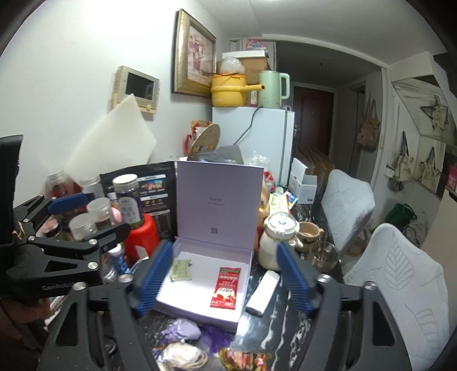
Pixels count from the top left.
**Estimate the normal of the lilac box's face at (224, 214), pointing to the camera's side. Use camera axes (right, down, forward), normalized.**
x=-0.20, y=0.23, z=-0.95

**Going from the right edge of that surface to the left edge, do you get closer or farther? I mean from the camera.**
Farther

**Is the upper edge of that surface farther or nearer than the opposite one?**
Nearer

